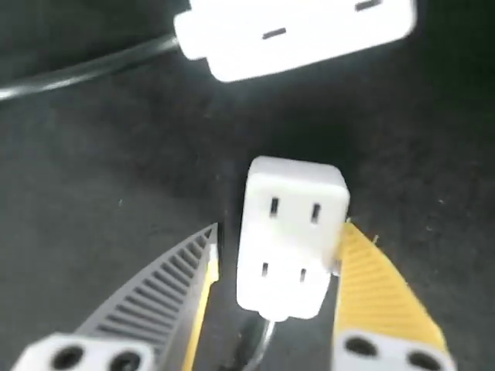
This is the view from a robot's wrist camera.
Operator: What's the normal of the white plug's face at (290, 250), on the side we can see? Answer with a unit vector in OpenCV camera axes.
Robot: x=-0.12, y=0.45, z=-0.89
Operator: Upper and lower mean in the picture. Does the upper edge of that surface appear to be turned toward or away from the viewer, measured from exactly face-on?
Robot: Toward.
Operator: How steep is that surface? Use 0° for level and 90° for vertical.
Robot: 3 degrees.
